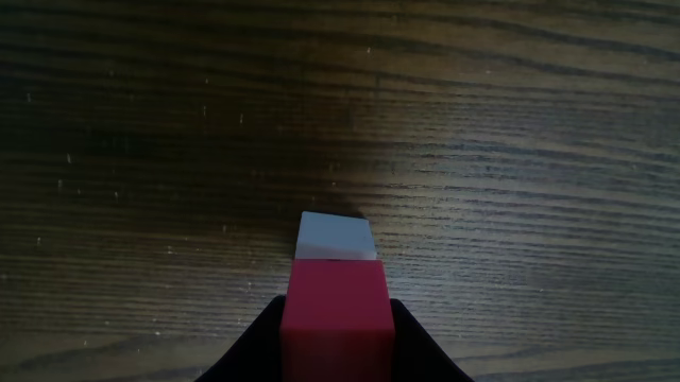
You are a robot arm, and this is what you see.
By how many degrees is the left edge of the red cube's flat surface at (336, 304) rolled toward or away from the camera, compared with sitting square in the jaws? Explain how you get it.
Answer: Normal (right, down, forward): (0.03, -0.92, -0.39)
Line between the fingertips: (1.00, 0.01, -0.04)
Result: Toward by 2 degrees.
